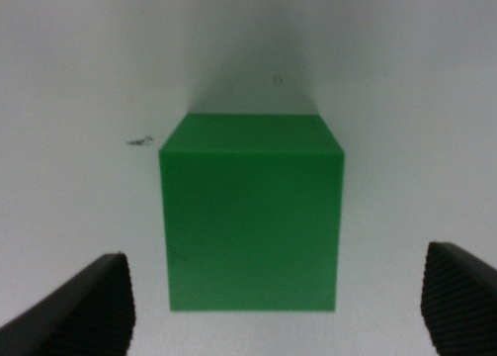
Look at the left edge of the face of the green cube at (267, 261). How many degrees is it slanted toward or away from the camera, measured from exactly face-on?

toward by 5°

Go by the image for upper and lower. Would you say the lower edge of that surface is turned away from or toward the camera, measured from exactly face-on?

away

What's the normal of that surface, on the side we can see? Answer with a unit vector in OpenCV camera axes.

x=0.04, y=0.28, z=-0.96

